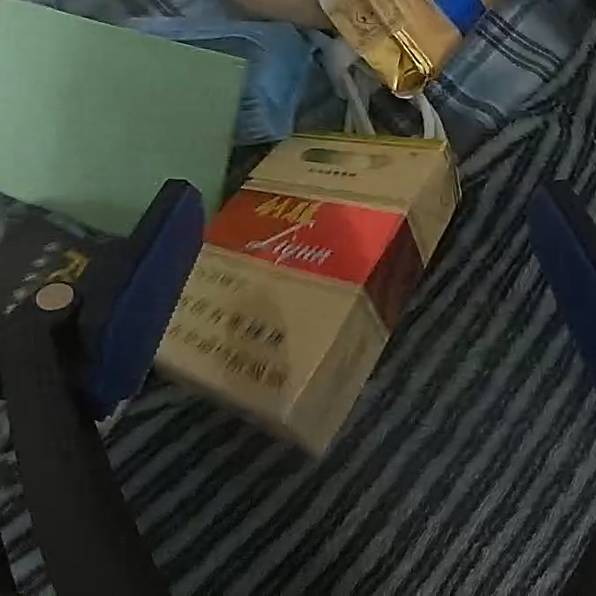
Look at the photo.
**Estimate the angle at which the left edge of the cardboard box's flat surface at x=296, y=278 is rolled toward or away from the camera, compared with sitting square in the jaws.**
12 deg away from the camera.

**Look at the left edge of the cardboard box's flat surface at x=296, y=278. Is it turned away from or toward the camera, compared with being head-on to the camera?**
Away from the camera.

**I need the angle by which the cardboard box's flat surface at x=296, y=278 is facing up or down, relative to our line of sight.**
39 deg up.

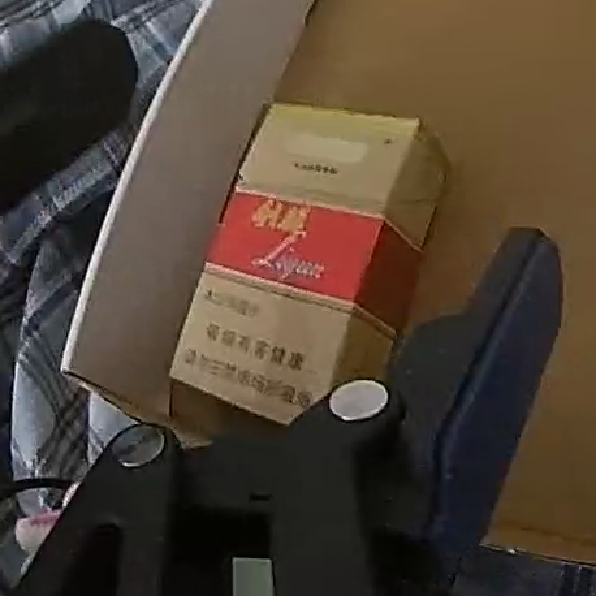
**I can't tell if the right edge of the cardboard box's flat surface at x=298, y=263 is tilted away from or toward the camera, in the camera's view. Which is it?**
Toward the camera.

